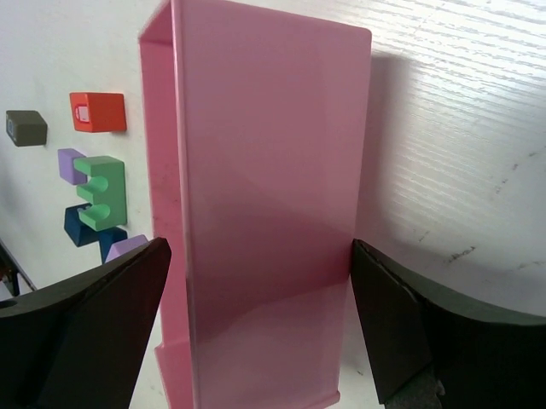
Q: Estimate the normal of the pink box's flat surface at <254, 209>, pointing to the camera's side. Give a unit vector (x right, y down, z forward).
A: [0.43, 0.22, -0.87]
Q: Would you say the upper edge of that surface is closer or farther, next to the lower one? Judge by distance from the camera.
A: closer
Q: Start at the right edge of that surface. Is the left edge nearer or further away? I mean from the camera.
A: nearer
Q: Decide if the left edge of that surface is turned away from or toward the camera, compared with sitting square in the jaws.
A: toward
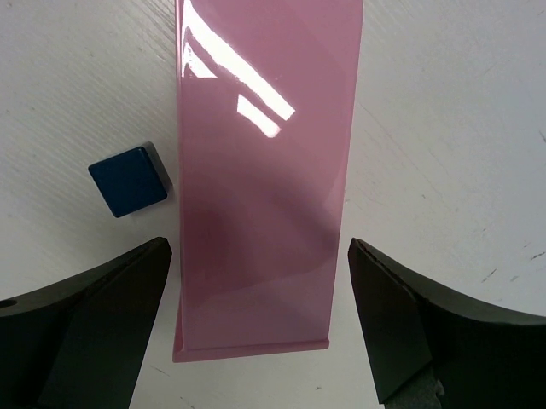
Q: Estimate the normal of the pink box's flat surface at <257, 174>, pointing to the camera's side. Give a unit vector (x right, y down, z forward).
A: [0.20, 0.26, -0.94]
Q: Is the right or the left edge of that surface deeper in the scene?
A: right
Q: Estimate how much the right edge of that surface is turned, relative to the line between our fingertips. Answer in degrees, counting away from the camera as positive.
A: 12
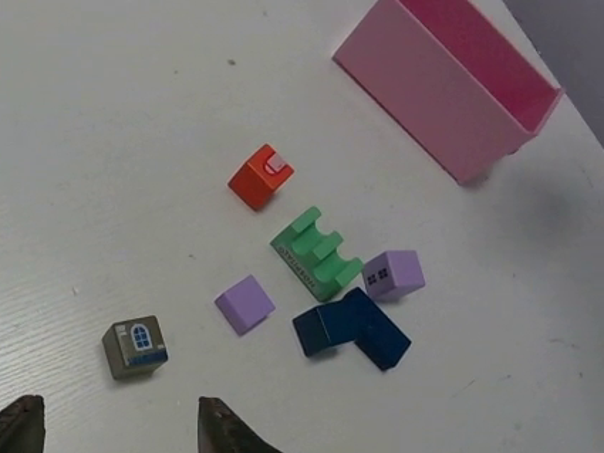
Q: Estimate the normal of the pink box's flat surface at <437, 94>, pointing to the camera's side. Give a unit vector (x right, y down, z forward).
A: [-0.47, 0.57, -0.67]
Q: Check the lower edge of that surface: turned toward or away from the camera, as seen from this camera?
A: away
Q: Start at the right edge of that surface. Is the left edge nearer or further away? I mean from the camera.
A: further away
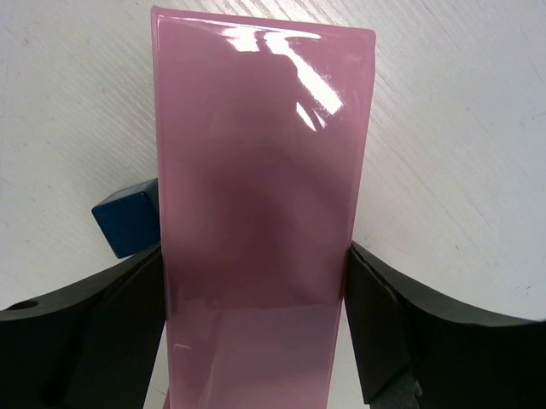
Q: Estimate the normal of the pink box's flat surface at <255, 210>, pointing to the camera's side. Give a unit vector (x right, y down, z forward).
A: [0.09, 0.32, -0.94]
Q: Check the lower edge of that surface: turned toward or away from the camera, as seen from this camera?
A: away
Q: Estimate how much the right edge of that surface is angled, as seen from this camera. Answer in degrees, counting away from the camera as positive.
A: 3
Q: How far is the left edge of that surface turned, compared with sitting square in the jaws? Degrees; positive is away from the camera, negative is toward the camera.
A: -5
